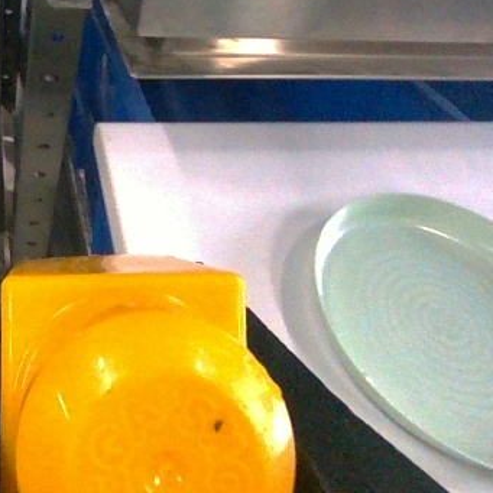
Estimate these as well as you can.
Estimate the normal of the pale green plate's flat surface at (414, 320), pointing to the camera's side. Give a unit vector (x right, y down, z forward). (0.35, -0.54, -0.77)
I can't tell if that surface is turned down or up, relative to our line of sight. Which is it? Up
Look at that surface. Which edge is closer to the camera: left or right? Left
